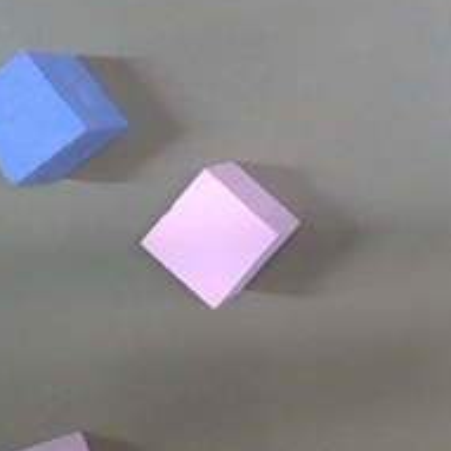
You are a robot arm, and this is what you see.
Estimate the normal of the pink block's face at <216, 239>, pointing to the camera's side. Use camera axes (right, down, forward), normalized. (-0.35, 0.10, -0.93)
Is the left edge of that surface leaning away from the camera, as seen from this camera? yes
